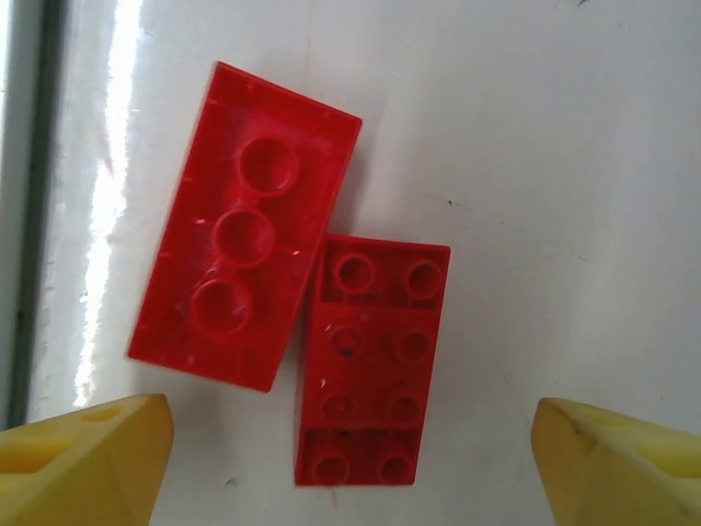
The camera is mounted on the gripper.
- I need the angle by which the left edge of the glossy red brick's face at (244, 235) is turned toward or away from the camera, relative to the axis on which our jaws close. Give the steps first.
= Normal (right, down, forward): x=0.20, y=0.12, z=-0.97
Line between the fingertips: x=1.00, y=0.01, z=0.00
Result: Toward by 12°
